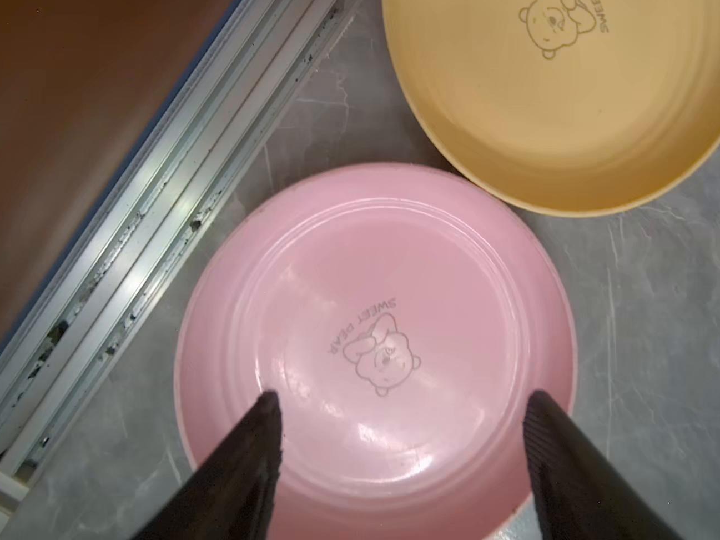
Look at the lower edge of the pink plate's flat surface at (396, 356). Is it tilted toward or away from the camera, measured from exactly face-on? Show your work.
Normal (right, down, forward): x=-0.01, y=0.24, z=-0.97
Result: away from the camera
